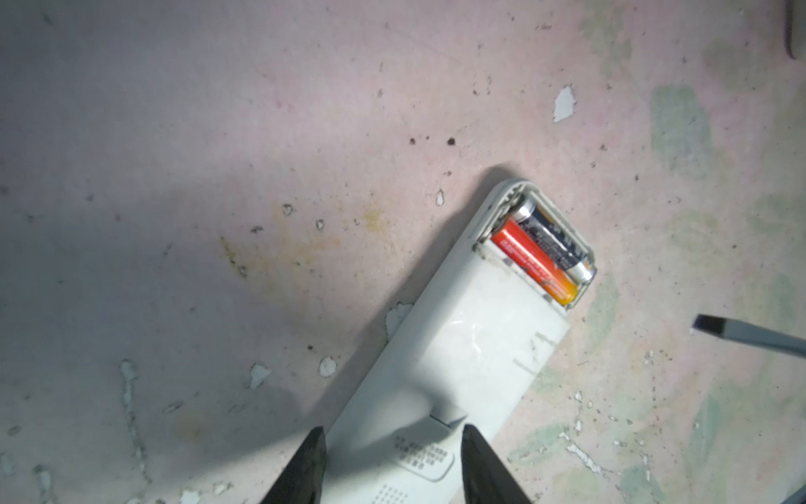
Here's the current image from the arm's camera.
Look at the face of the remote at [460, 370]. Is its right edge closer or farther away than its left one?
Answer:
farther away
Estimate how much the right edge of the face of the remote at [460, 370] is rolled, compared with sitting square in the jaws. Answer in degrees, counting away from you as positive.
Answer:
11
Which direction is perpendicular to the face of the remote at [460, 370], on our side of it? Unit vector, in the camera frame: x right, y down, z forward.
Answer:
x=0.25, y=0.05, z=-0.97
